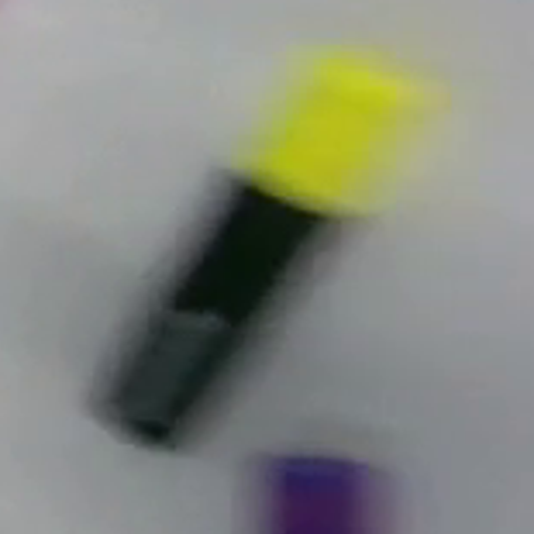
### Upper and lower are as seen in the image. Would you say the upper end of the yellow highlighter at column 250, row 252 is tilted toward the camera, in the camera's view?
Yes.

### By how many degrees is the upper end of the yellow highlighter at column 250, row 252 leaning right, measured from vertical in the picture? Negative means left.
35

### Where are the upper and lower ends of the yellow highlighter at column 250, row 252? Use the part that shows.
column 387, row 58 and column 124, row 428

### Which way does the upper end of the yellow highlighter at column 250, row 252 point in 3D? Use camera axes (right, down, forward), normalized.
(0.53, -0.82, -0.22)

